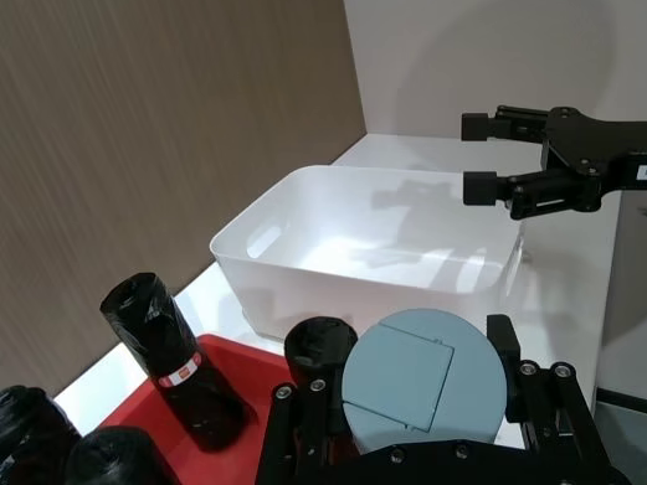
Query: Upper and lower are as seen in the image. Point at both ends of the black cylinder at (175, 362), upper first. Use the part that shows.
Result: (122, 282) and (229, 444)
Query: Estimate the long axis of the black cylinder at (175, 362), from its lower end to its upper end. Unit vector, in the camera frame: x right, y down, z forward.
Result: (-0.35, -0.81, -0.46)
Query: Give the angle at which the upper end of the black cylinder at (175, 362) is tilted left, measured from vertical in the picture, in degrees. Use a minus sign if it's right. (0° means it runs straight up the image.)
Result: 34
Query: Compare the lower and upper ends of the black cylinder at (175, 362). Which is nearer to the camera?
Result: Upper.
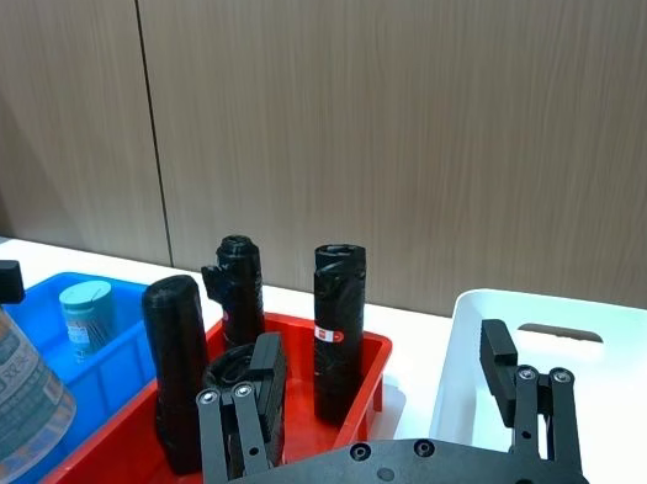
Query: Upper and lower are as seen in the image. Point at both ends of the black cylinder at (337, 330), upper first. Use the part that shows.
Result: (341, 245) and (333, 423)
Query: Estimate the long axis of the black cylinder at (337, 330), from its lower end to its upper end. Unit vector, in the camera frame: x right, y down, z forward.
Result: (0.03, -0.95, -0.30)
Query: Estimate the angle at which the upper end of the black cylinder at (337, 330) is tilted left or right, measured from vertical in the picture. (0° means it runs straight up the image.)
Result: Right by 3 degrees.
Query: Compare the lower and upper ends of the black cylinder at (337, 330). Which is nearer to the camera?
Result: Upper.
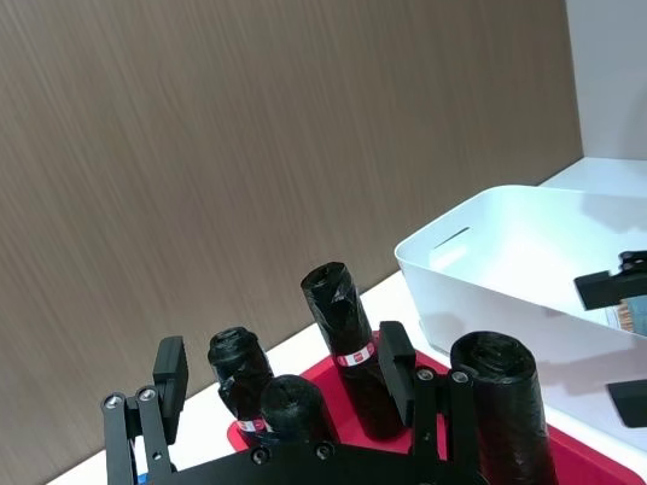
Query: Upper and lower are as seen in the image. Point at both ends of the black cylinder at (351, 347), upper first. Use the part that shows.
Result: (320, 266) and (385, 439)
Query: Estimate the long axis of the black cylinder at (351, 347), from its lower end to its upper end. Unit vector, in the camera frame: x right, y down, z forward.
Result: (-0.33, -0.90, -0.28)
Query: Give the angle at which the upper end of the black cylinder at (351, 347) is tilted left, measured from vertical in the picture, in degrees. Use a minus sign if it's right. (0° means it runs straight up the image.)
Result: 21
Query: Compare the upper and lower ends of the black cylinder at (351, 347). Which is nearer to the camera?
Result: Upper.
